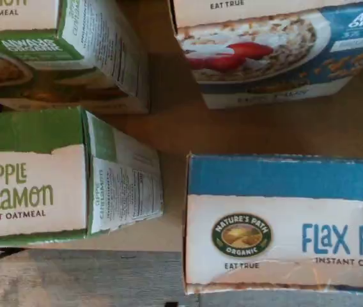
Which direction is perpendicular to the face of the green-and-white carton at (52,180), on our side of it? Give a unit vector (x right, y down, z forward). x=-0.15, y=-0.13, z=-0.98
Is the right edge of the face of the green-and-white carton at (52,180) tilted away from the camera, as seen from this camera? No
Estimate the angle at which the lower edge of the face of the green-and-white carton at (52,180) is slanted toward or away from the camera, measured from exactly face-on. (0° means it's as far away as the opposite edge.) 4 degrees toward the camera
